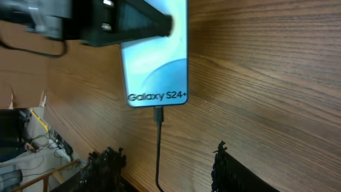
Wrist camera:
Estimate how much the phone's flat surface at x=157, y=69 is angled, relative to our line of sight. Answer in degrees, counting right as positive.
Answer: 1
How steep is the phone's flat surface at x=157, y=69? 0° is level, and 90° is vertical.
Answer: 43 deg
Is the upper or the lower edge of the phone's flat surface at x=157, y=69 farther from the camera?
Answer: lower
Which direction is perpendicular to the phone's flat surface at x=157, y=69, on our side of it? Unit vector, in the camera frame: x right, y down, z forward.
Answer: [0.08, 0.34, -0.94]
